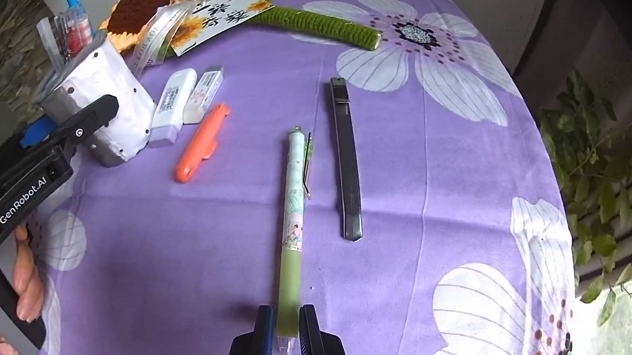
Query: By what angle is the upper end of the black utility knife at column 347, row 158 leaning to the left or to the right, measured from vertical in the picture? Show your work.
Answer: Ends: upper column 337, row 77; lower column 352, row 241
Result: Left by 5°
